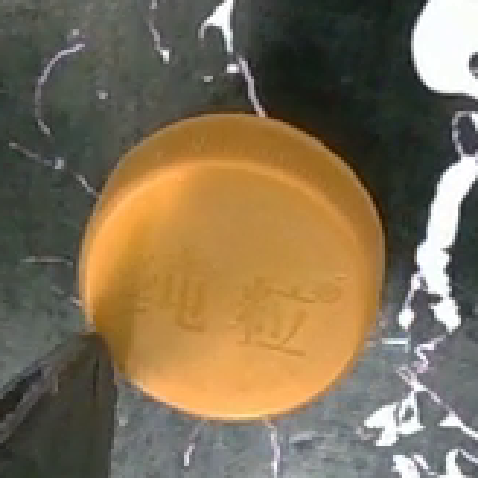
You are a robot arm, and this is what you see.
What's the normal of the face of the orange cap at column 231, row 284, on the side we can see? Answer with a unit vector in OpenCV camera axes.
x=-0.11, y=0.46, z=-0.88

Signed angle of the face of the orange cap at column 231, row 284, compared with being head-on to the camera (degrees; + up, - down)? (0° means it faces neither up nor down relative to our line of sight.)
-30

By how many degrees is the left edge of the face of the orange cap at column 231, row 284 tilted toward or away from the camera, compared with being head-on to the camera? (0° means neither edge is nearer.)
away by 7°

